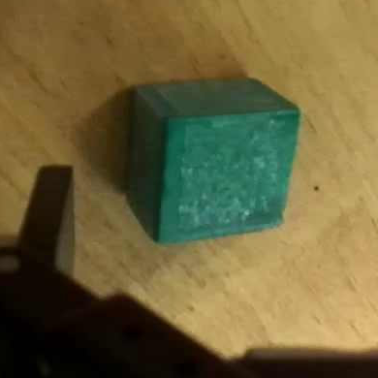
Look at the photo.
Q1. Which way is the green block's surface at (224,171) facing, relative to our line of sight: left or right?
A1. Right.

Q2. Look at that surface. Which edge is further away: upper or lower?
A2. Lower.

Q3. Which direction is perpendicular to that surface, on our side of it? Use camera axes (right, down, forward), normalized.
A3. (0.37, 0.41, -0.84)

